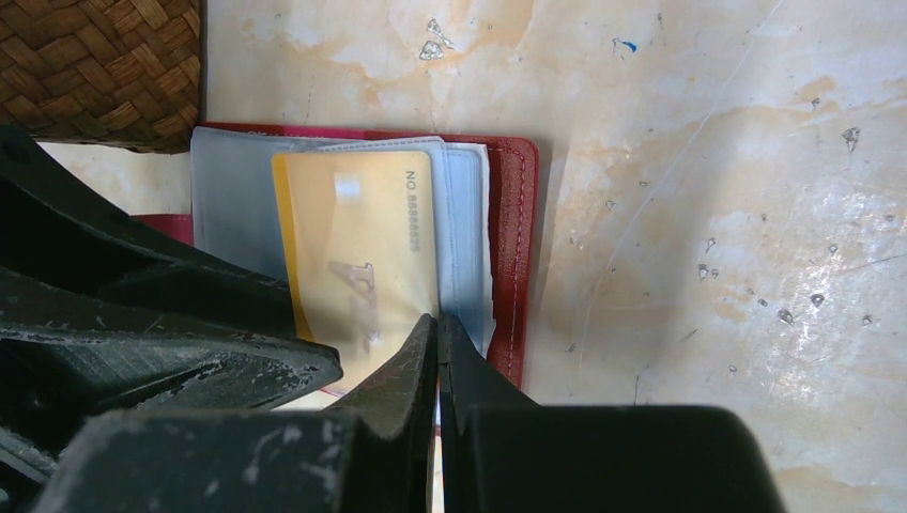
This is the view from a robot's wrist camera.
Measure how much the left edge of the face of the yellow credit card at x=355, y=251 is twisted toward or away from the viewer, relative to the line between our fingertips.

away by 19°

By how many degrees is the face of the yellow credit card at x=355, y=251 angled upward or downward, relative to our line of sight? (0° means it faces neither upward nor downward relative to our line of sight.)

down by 18°

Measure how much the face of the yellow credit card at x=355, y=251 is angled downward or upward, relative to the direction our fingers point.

up by 32°

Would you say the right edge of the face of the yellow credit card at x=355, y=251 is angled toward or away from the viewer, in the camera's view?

toward

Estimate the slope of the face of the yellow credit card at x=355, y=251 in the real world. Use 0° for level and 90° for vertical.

11°

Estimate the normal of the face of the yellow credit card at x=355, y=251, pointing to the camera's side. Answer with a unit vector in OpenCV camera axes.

x=-0.32, y=0.28, z=-0.91

